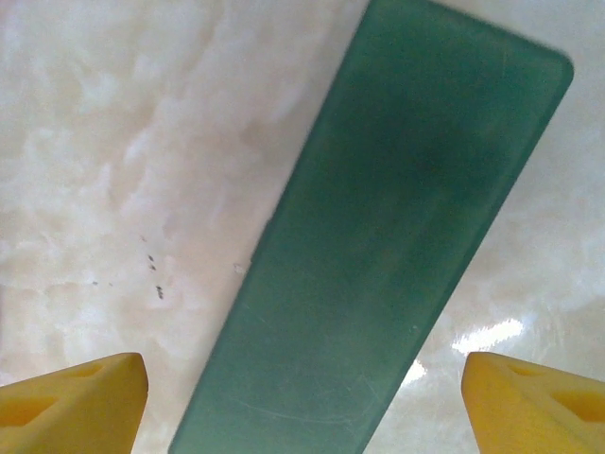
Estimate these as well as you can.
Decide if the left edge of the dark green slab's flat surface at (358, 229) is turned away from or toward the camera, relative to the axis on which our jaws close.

away from the camera

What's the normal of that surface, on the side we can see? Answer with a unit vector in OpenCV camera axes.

[-0.17, 0.11, -0.98]

